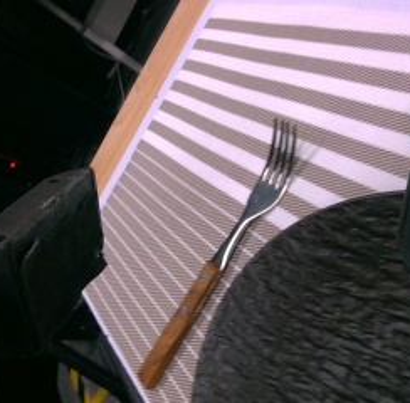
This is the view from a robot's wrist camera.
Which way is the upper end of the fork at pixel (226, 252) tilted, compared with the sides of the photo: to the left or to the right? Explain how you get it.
Ends: upper (304, 131); lower (140, 383)
Result: To the right
